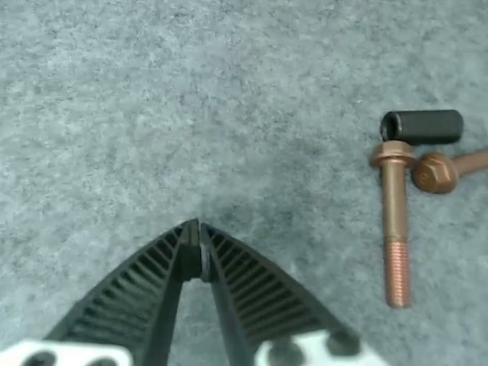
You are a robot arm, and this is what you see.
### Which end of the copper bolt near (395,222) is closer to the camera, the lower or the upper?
Lower

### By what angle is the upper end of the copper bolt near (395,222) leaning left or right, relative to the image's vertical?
3° left

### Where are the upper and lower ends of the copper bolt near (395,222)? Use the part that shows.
(391,141) and (399,308)

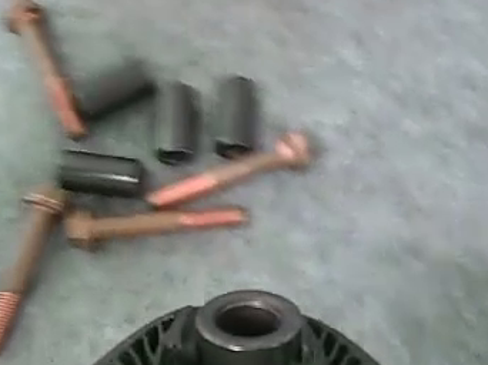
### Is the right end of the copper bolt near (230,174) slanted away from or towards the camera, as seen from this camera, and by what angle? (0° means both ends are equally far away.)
0°

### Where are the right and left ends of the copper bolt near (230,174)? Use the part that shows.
(310,144) and (148,204)

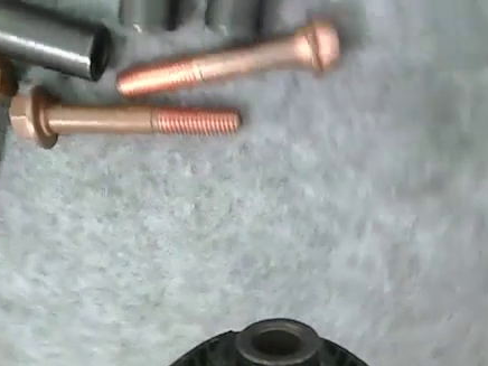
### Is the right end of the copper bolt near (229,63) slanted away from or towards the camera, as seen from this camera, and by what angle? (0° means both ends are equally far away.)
14° towards

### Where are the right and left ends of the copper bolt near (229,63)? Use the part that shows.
(339,41) and (117,86)

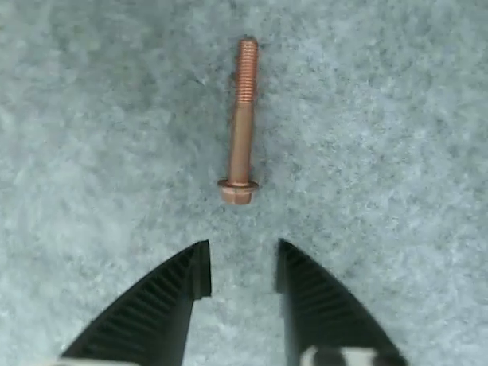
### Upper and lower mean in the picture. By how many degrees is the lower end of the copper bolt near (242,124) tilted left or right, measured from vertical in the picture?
4° left

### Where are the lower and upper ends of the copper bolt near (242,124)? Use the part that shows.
(237,204) and (249,37)

